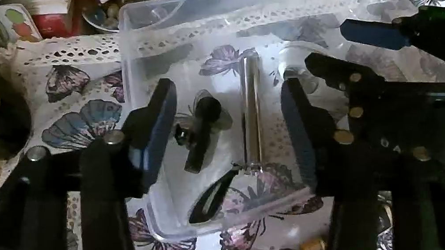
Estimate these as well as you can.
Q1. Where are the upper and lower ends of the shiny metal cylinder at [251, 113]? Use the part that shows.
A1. [247, 55] and [254, 170]

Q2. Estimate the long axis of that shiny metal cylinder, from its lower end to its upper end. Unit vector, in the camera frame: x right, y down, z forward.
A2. [0.01, -0.90, 0.44]

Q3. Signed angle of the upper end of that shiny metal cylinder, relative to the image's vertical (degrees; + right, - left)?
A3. -3

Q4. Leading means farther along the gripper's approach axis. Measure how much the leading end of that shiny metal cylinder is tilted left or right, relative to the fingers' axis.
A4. 0°.

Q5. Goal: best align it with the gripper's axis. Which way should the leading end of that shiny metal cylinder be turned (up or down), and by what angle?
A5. Turn it down by 25°.

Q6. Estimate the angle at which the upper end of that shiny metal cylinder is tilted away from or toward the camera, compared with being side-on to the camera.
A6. Away by 30°.

